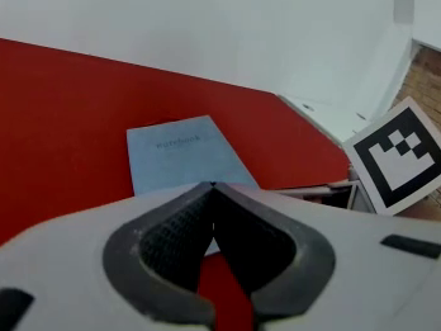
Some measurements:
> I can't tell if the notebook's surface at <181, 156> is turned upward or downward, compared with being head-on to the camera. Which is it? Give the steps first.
Normal (right, down, forward): (0.12, -0.63, -0.77)
Result: Upward
